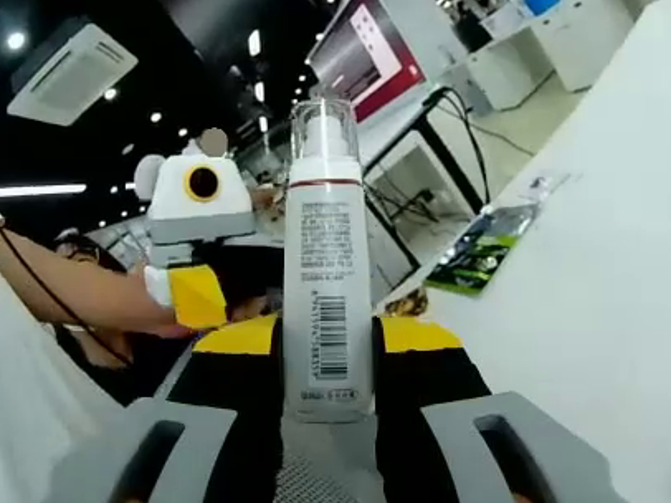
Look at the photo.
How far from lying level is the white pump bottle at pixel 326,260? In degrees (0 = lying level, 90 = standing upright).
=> 43°
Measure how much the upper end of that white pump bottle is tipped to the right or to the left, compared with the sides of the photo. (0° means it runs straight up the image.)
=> 1° to the left
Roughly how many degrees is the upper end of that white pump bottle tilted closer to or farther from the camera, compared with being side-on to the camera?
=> 15° farther from the camera
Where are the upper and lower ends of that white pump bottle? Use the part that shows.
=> 324,95 and 329,422
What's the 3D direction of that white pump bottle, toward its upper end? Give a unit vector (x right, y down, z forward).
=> x=-0.02, y=-0.97, z=0.24
